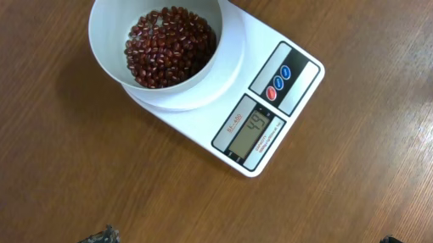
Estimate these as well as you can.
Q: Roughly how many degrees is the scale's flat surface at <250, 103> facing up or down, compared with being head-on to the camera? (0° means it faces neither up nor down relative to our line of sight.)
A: up by 13 degrees
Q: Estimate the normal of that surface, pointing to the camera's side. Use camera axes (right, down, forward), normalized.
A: x=-0.03, y=-0.16, z=-0.99
